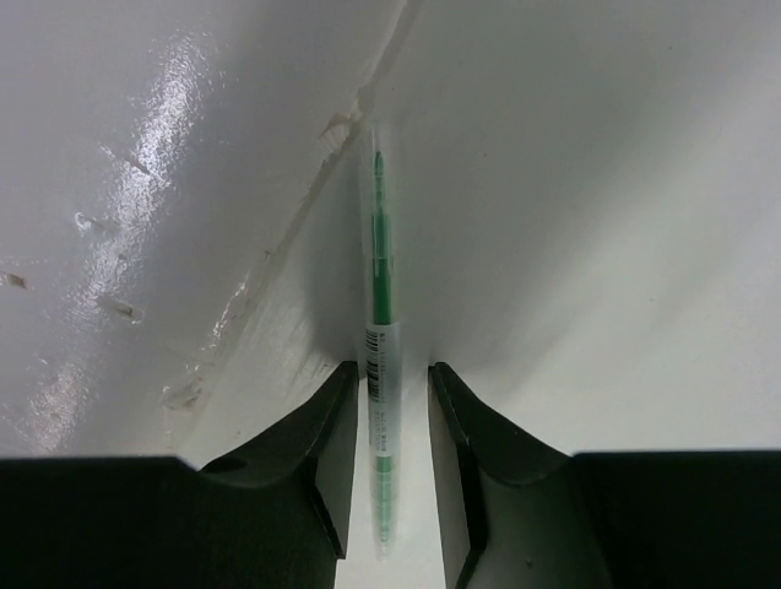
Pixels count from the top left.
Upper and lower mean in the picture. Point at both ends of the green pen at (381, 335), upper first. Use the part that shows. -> (373, 125) and (389, 556)
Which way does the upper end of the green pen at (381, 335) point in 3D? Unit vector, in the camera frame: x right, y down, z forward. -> x=-0.02, y=-0.93, z=-0.38
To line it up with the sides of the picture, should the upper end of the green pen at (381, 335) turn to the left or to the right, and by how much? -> turn it to the right by 2°
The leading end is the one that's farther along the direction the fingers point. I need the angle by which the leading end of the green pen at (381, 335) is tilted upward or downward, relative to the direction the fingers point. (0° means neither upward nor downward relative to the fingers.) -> upward by 64°
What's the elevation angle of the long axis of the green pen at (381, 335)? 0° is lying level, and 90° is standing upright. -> 4°
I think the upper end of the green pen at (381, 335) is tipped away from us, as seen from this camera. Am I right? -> no
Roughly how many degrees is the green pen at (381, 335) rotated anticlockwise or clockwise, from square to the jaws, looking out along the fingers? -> anticlockwise by 1°
